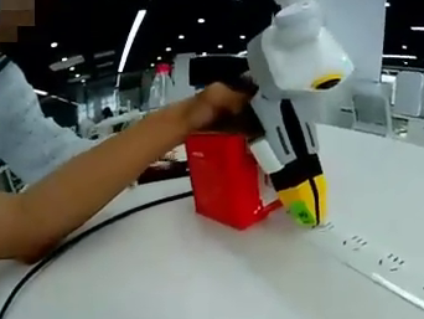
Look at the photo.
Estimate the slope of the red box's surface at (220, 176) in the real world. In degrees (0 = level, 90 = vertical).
90 degrees
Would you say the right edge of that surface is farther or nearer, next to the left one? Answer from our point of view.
nearer
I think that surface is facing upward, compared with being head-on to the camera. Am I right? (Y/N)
N
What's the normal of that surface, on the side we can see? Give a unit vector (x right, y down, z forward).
x=-0.77, y=0.25, z=-0.59
